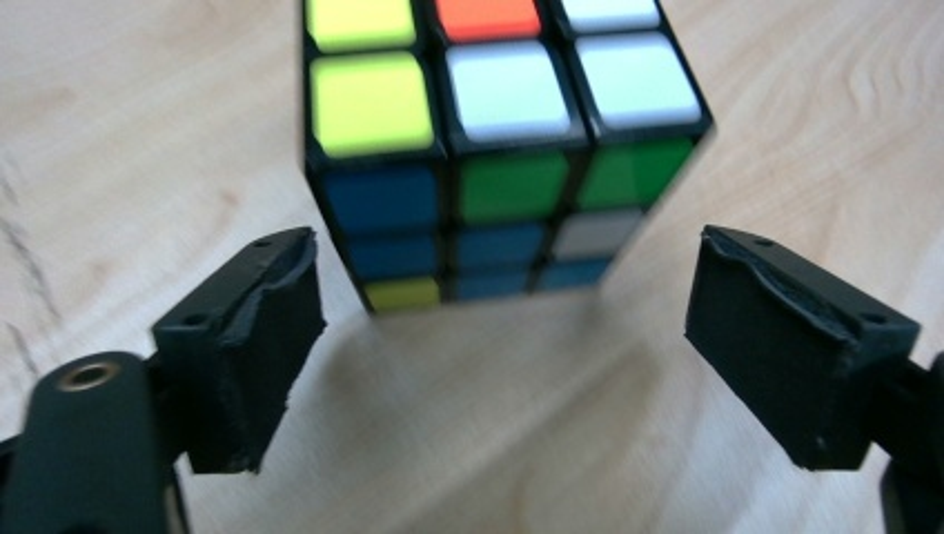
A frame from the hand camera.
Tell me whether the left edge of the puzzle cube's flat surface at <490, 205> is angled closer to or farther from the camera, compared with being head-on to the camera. closer
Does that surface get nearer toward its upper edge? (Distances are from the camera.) yes
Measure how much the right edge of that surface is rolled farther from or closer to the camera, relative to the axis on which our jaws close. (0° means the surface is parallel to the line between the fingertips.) 8° farther
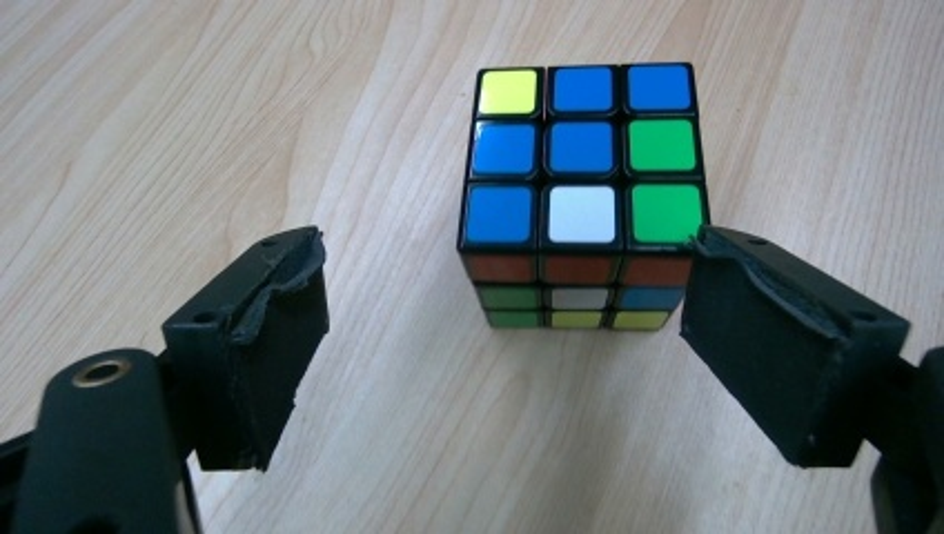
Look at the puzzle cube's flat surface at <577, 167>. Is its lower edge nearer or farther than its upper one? nearer
